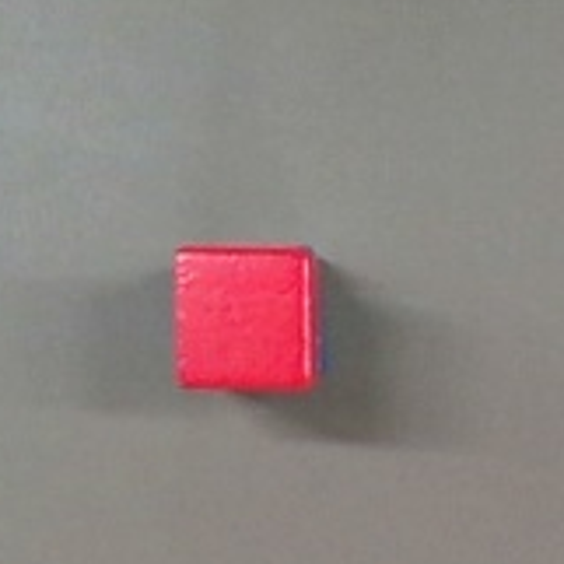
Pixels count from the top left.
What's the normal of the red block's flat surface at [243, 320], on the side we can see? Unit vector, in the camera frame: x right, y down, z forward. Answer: [-0.14, 0.13, -0.98]
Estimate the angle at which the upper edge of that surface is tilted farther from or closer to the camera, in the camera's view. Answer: 9 degrees closer
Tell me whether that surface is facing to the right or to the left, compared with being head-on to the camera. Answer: left
